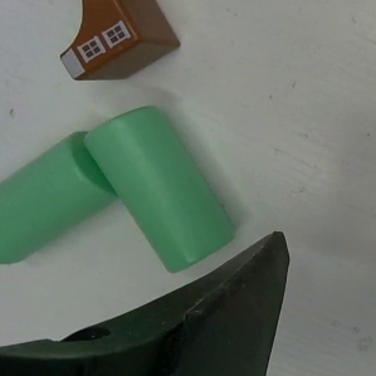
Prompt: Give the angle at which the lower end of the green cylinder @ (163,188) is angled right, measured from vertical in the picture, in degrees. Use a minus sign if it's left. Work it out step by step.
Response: Ends: lower (206,256); upper (117,116)
Result: 32

